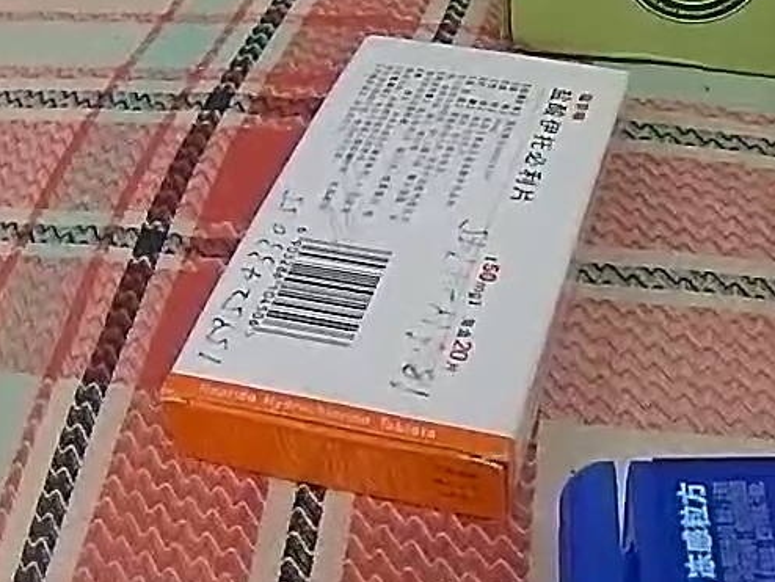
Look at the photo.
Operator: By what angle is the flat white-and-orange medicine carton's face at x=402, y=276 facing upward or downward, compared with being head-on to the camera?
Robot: 45 degrees up
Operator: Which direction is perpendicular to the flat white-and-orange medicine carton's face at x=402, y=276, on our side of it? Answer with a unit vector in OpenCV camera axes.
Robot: [-0.09, -0.69, -0.71]
